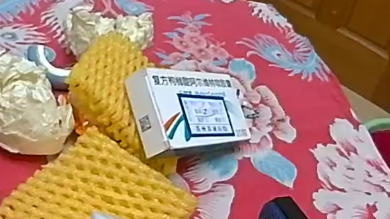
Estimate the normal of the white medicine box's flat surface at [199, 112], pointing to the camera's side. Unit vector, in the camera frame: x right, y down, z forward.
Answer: (0.73, -0.40, -0.56)
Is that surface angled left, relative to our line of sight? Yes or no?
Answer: No
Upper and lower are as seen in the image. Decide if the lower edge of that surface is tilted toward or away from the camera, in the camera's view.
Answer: Toward
